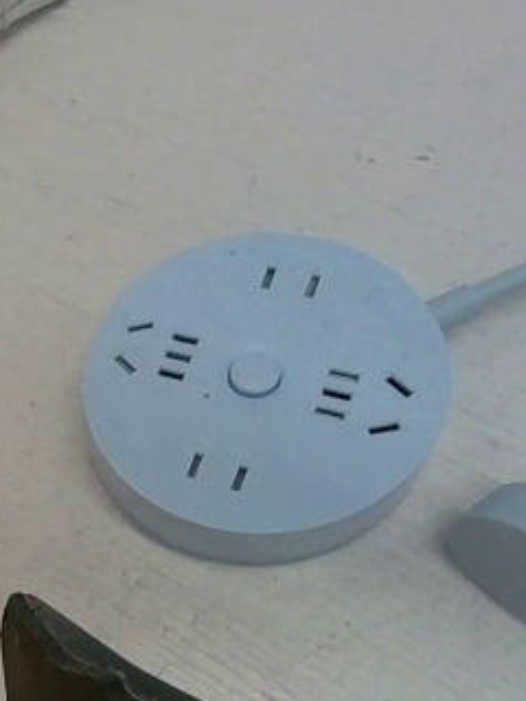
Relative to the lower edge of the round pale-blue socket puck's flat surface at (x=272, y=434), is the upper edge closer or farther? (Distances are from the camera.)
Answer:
farther
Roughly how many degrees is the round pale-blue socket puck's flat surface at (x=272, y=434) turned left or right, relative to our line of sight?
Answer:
6° right
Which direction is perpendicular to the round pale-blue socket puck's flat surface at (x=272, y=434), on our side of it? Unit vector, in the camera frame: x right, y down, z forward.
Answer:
x=0.07, y=-0.49, z=-0.87
